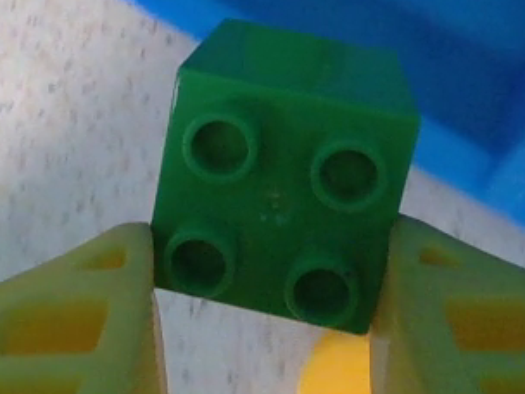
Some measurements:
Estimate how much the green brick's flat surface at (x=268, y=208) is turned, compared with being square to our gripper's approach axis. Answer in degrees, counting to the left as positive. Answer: 4
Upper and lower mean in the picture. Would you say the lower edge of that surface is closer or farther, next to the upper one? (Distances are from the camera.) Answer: farther
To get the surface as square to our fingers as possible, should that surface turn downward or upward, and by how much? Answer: turn it 21 degrees downward
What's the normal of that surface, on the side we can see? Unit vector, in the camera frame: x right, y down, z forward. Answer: [-0.07, 0.35, -0.93]
